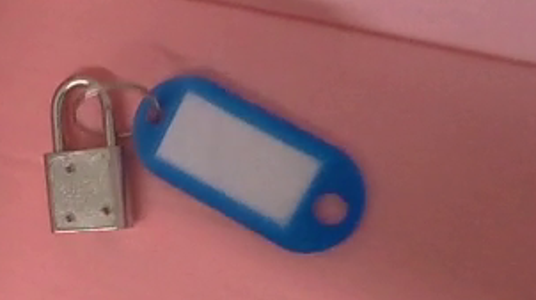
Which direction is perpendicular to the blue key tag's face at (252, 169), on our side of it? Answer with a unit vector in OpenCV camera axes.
(-0.12, 0.02, -0.99)
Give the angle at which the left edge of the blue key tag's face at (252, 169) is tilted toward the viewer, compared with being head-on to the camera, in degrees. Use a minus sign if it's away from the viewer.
-8
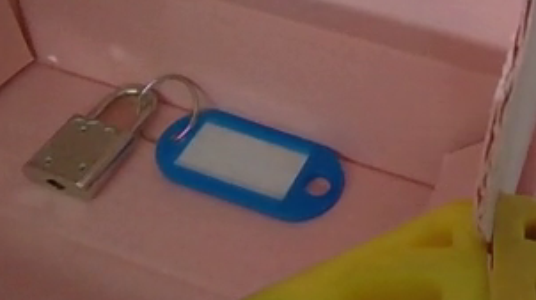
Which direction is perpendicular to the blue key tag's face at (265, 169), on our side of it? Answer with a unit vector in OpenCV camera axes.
(-0.31, -0.26, -0.92)
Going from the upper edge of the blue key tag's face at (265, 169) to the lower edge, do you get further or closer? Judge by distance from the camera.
closer
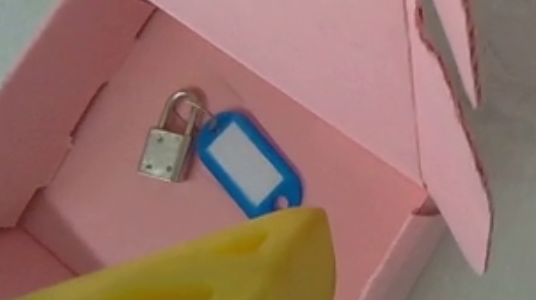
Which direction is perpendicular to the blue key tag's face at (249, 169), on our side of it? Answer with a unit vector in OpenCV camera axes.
(-0.47, -0.02, -0.89)
